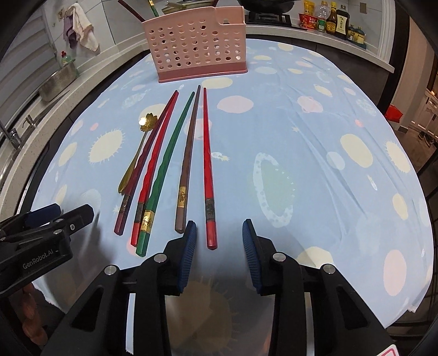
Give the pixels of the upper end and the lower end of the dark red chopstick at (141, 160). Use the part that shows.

(176, 90) and (117, 234)

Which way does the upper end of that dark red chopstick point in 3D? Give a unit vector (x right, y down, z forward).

[0.08, -0.83, 0.55]

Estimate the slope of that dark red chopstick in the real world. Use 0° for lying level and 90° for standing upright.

0 degrees

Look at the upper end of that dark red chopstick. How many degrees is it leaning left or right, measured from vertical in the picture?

Right by 22 degrees

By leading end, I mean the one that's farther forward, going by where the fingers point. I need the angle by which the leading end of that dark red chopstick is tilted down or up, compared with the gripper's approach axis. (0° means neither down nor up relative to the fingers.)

Up by 44 degrees

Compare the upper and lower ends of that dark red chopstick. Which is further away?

Upper

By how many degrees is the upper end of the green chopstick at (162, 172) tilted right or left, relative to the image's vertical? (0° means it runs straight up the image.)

Right by 18 degrees

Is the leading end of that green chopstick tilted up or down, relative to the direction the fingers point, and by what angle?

Up by 43 degrees

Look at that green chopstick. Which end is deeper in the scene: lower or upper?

Upper

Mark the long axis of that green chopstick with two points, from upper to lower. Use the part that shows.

(194, 91) and (139, 256)

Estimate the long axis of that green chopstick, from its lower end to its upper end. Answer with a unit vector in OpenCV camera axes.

[0.10, -0.83, 0.55]

